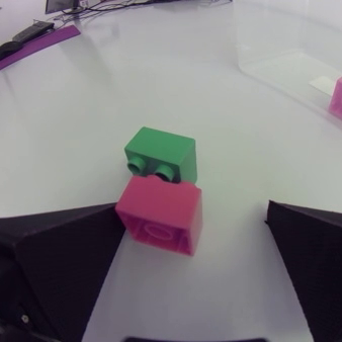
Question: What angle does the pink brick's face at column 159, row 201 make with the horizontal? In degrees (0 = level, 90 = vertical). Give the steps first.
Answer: Normal (right, down, forward): [-0.13, -0.62, -0.78]
Up: [-0.12, -0.65, -0.75]
Result: 3°

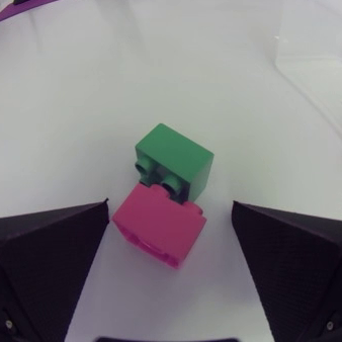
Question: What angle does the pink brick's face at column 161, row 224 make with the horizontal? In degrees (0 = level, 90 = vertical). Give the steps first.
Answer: Normal (right, down, forward): [-0.03, -0.46, -0.89]
Up: [0.00, -0.53, -0.85]
Result: 5°

